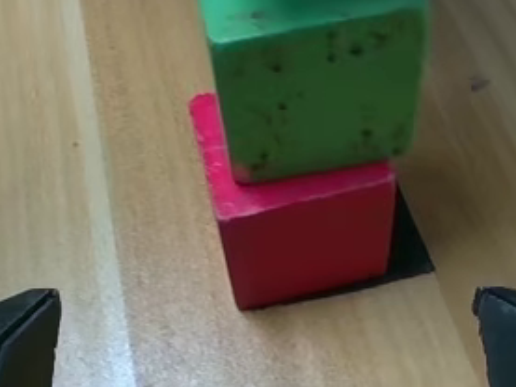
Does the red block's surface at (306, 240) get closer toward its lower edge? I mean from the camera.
no
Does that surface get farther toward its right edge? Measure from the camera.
yes
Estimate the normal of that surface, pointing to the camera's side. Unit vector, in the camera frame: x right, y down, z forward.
(0.22, 0.72, -0.66)
